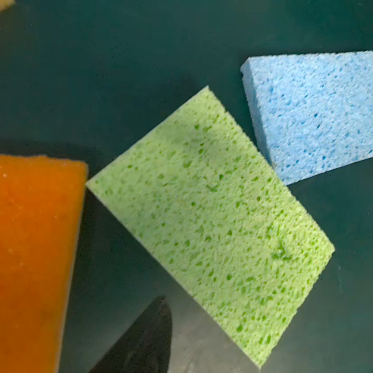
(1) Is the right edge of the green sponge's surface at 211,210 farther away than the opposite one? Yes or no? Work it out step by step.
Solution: Normal (right, down, forward): x=0.22, y=-0.01, z=-0.98
Result: Yes
